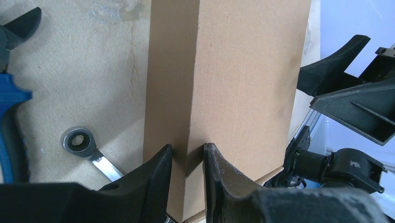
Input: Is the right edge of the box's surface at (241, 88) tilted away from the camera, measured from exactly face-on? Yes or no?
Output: yes
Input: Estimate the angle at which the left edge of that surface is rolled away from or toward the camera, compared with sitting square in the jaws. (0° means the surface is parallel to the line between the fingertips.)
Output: 44 degrees toward
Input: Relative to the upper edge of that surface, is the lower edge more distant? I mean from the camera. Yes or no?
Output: yes
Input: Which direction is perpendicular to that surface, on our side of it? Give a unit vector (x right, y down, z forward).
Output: x=0.70, y=0.17, z=-0.70
